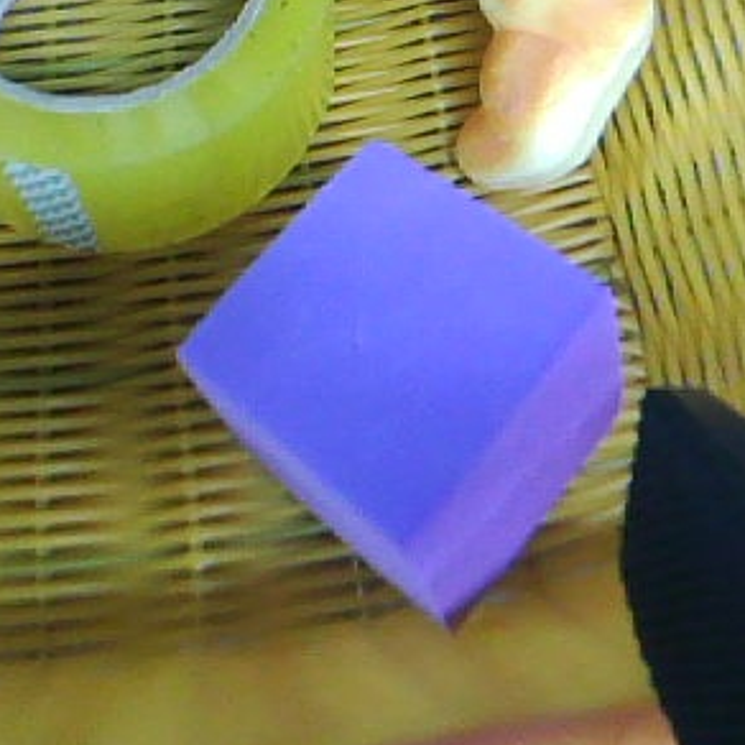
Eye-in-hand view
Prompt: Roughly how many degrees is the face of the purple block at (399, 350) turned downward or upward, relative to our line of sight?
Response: 24° upward

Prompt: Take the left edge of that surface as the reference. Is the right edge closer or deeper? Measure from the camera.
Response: closer

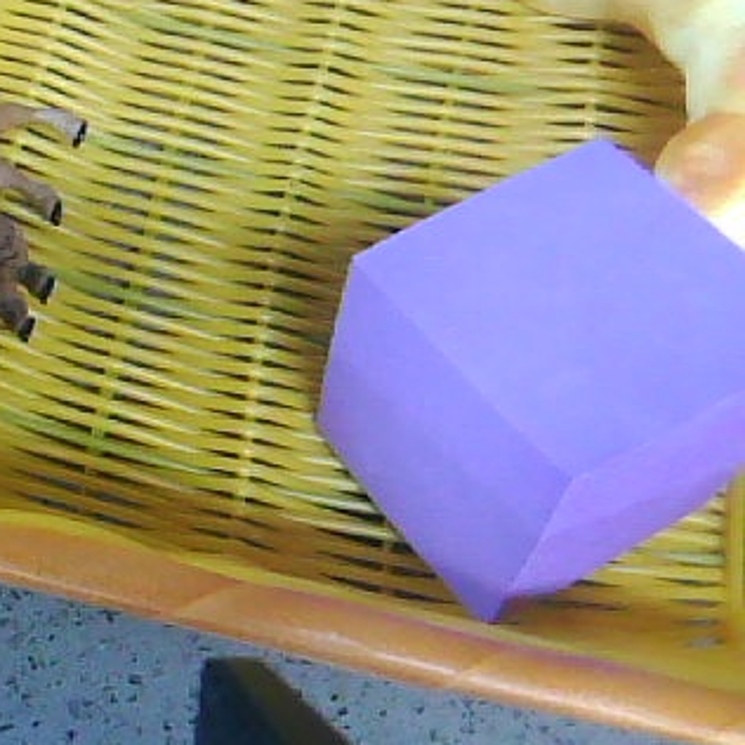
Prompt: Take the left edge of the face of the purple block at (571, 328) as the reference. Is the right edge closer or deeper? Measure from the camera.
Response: deeper

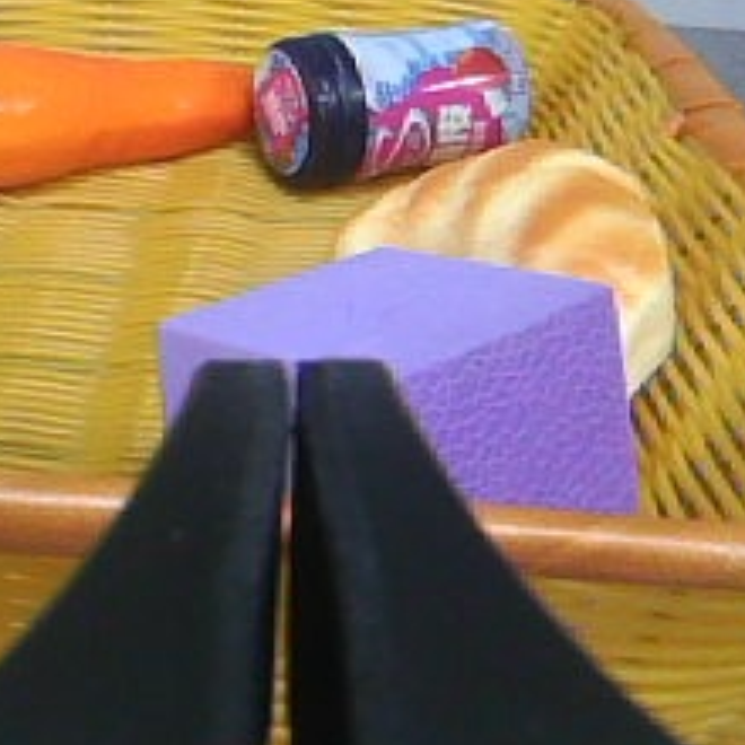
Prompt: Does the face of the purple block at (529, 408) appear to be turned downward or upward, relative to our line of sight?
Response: downward

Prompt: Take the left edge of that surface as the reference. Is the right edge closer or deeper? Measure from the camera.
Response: deeper

